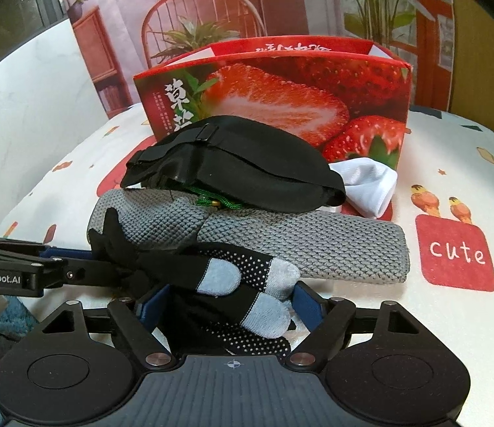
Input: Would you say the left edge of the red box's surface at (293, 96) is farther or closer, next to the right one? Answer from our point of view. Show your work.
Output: Normal (right, down, forward): x=-0.33, y=0.69, z=-0.64
Result: farther
